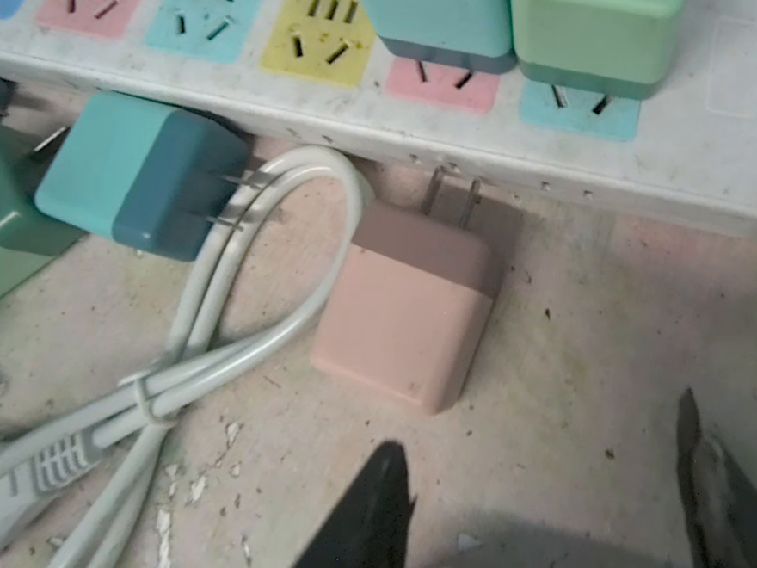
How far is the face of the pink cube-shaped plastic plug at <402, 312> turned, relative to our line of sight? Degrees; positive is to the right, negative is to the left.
-18
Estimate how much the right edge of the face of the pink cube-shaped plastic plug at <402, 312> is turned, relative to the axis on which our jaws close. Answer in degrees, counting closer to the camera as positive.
6
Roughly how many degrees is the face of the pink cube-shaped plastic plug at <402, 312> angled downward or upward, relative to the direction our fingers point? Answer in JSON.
{"direction": "up", "degrees": 45}
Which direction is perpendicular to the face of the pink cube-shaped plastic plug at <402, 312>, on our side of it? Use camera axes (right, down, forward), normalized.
x=-0.34, y=-0.10, z=-0.94
